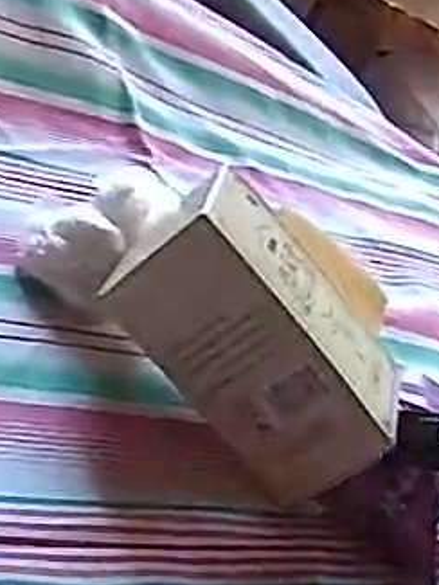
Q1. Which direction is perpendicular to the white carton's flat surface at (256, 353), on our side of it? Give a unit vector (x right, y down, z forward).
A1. x=-0.16, y=0.41, z=-0.90

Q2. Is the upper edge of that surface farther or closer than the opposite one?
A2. Closer

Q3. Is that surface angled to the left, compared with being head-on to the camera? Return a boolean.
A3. True

